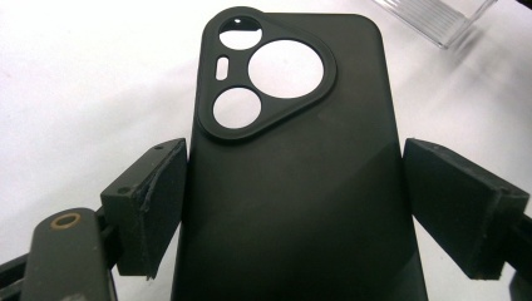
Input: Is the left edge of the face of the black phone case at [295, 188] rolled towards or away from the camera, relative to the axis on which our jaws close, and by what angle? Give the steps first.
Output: Normal (right, down, forward): x=-0.03, y=-0.31, z=-0.95
Line between the fingertips: x=1.00, y=0.00, z=0.00
Result: Away by 2 deg
